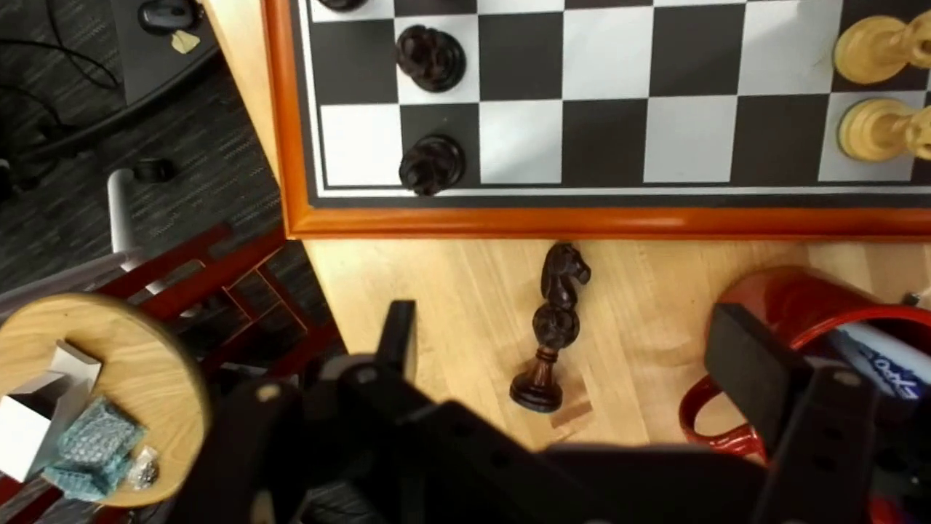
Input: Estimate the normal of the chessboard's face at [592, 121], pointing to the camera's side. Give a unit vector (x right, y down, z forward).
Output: [-0.10, 0.27, -0.96]
